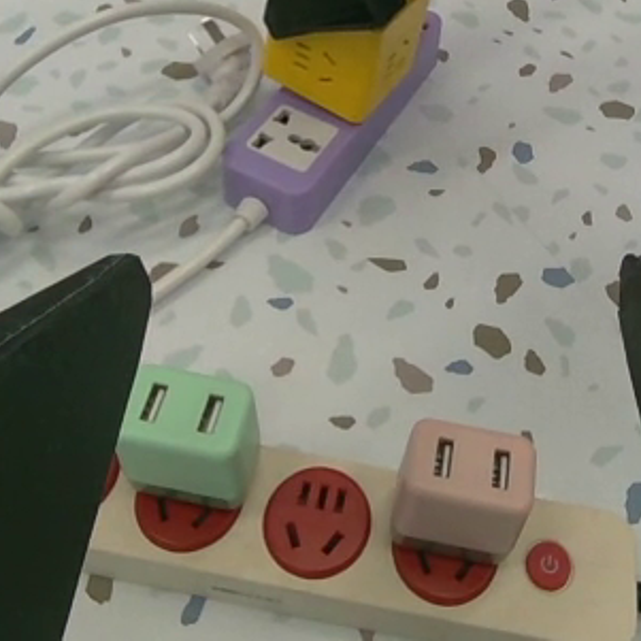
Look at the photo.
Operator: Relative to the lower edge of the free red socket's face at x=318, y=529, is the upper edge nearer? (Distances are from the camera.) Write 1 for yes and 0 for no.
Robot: 0
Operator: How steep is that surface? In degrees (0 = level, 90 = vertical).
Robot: 2°
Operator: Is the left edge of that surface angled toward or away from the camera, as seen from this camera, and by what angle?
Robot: 0°
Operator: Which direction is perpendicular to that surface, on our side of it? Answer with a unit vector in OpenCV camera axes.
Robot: (0.00, -0.49, -0.87)
